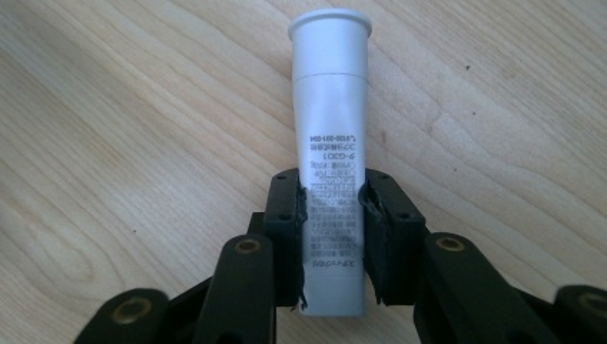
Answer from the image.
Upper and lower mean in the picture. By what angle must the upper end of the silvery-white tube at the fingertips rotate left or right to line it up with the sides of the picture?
Turn it right by 2 degrees.

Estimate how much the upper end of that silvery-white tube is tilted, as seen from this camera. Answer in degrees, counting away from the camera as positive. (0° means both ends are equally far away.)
-7

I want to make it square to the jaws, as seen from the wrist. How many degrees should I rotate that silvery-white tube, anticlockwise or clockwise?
Turn it clockwise by 3 degrees.

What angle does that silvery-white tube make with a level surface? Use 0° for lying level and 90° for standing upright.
10 degrees.

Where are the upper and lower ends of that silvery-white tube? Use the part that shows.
(328, 9) and (337, 315)

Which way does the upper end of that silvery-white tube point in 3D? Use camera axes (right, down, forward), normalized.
[-0.04, -0.99, -0.13]

